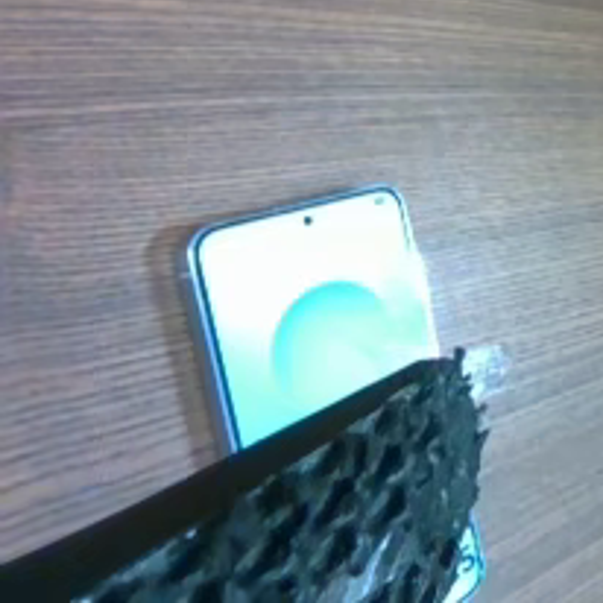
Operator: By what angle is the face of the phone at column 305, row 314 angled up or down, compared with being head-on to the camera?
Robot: Up by 1 deg.
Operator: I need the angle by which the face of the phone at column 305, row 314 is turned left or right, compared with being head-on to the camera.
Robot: Right by 35 deg.
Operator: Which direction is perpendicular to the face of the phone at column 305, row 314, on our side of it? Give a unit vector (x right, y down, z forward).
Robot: [0.57, -0.02, -0.82]
